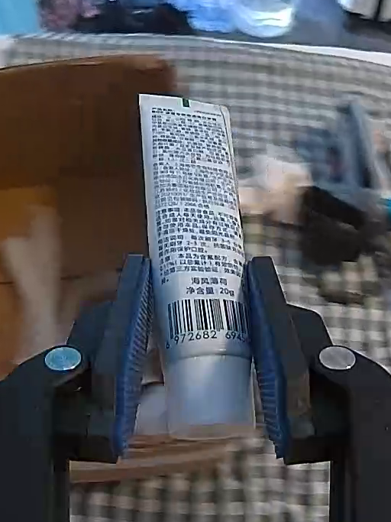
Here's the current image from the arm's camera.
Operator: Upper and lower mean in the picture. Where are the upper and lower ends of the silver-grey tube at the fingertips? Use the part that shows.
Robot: (183,90) and (211,439)
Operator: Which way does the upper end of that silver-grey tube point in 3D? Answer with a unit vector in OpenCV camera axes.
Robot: x=-0.07, y=-0.91, z=0.41
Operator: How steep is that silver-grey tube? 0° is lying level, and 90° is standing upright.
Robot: 3°
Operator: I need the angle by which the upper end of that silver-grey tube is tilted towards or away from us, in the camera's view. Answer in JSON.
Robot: {"direction": "away", "degrees": 27}
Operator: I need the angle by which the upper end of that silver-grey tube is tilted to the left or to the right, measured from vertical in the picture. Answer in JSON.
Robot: {"direction": "left", "degrees": 5}
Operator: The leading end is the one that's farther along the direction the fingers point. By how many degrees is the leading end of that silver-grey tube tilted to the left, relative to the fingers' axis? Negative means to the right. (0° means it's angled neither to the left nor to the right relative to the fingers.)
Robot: 5
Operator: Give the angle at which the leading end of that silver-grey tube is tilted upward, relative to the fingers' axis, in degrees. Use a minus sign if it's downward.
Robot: 37
